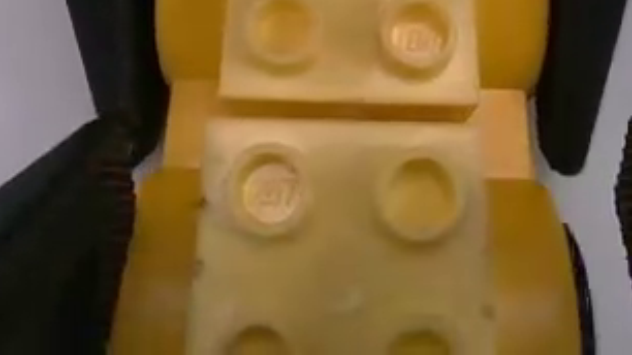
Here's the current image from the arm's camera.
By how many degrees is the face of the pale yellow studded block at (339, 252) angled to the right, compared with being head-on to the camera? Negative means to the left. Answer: 0
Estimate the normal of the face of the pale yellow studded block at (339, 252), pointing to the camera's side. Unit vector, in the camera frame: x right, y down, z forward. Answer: [-0.02, -0.10, -0.99]
